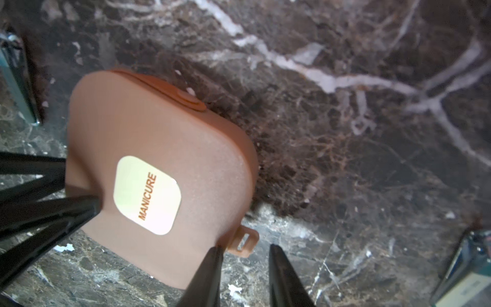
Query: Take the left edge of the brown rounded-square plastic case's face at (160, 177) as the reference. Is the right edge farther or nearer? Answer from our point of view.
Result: nearer
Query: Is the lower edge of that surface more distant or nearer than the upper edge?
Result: more distant
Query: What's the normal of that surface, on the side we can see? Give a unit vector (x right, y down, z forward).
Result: [-0.19, 0.26, -0.95]
